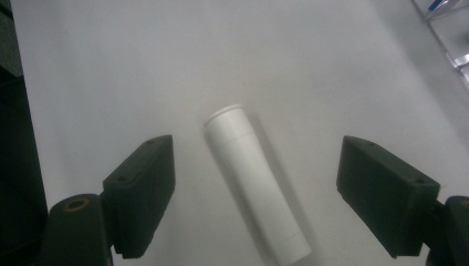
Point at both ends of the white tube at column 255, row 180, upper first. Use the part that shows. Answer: column 221, row 109 and column 294, row 261
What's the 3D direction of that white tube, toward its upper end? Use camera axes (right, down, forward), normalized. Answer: (-0.43, -0.89, 0.14)
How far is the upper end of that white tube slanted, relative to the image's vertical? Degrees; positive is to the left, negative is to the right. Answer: 26
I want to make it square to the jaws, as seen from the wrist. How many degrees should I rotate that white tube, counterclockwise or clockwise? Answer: Turn it 28 degrees clockwise.
